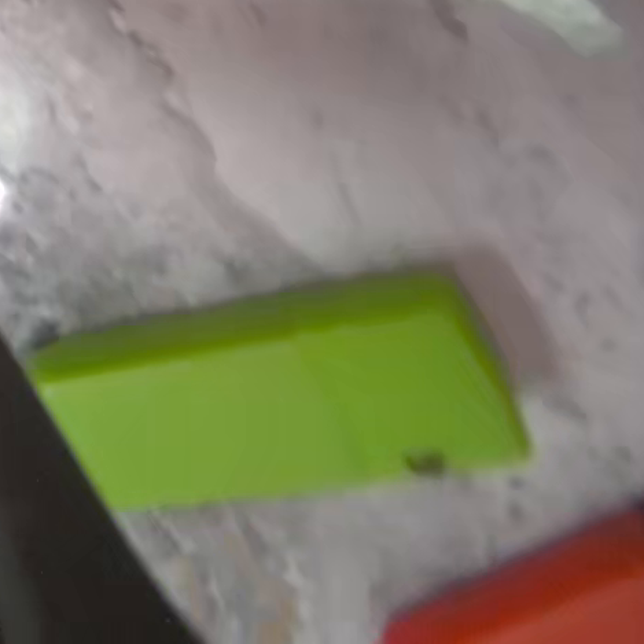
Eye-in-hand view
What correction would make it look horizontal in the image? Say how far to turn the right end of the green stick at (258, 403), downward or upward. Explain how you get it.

Ends: right (498, 354); left (46, 446)
Result: Turn it down by 11 deg

